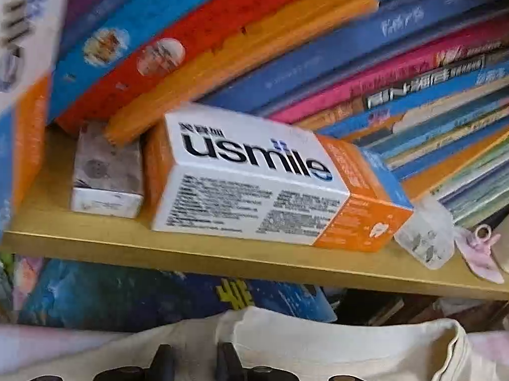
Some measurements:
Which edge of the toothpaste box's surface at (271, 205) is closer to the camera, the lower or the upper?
Upper.
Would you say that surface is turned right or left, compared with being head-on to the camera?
Right.
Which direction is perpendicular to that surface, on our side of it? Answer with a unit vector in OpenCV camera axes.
(0.28, 0.63, -0.72)
